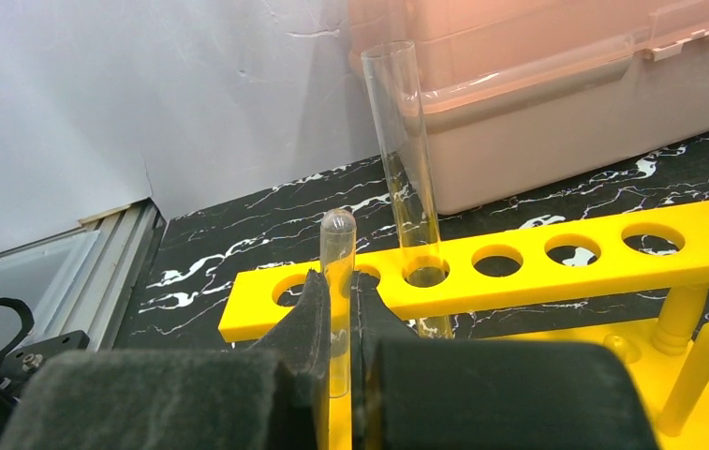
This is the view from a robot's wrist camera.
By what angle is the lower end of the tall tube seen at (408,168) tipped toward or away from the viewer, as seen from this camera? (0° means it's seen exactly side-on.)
away from the viewer by 29 degrees
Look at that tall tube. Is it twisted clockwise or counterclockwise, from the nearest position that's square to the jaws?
counterclockwise
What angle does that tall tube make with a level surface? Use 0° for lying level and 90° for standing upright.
88 degrees
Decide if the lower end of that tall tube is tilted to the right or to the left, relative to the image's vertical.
to the right
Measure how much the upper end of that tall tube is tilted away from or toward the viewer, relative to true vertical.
away from the viewer by 2 degrees
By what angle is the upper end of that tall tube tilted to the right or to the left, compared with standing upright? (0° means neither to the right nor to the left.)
0 degrees
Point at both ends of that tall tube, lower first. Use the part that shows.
(428,287) and (387,43)
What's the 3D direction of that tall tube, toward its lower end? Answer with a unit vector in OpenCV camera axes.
x=0.22, y=0.82, z=0.53
